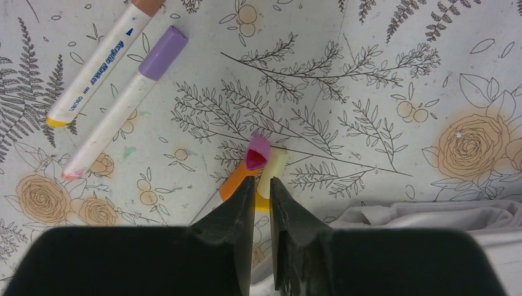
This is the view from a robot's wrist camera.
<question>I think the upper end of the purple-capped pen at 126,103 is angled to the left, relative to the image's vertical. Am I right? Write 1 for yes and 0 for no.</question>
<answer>0</answer>
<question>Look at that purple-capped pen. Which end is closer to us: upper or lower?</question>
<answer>upper</answer>
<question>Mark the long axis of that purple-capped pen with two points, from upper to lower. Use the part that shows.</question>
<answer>180,32 and 68,181</answer>
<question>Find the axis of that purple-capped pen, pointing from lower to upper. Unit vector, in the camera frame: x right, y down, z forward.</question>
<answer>x=0.68, y=-0.69, z=-0.25</answer>
